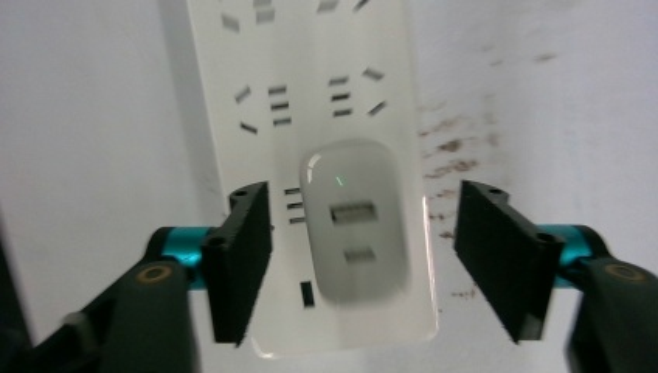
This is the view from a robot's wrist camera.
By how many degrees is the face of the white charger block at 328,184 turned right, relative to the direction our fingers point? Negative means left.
-1
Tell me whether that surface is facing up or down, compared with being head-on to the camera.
down
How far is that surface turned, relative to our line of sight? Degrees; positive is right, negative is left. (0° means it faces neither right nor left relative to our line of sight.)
-1
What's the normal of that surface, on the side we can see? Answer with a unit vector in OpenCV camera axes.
[-0.01, 0.22, -0.98]
